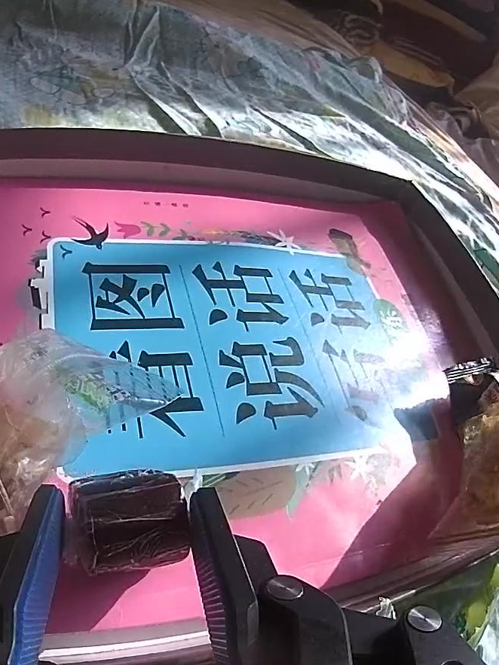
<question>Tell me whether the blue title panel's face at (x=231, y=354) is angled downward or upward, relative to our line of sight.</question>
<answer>Up</answer>
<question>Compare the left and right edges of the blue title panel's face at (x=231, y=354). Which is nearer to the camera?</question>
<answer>Left</answer>
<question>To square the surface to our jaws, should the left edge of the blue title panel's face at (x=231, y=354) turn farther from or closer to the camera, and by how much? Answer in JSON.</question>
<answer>{"turn": "farther", "degrees": 7}</answer>
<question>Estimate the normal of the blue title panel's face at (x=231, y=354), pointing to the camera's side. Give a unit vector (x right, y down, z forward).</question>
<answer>(0.33, -0.62, -0.71)</answer>
